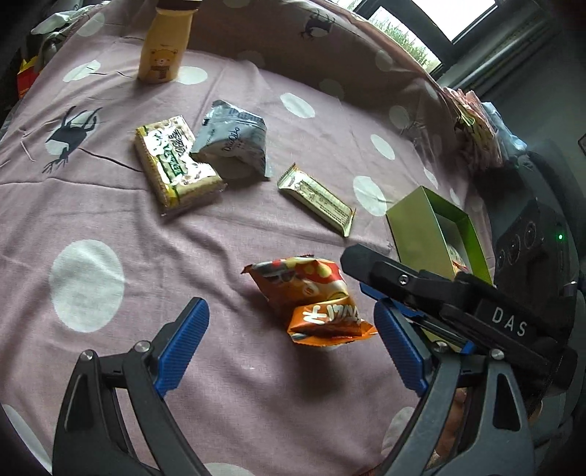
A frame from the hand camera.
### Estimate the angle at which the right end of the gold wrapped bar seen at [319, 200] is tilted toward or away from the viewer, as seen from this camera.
5 degrees away.

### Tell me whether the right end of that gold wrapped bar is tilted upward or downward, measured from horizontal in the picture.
Down.

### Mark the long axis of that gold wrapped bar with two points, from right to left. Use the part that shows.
[355, 229] and [283, 173]

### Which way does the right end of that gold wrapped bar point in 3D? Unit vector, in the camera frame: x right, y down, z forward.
[0.80, 0.60, 0.09]

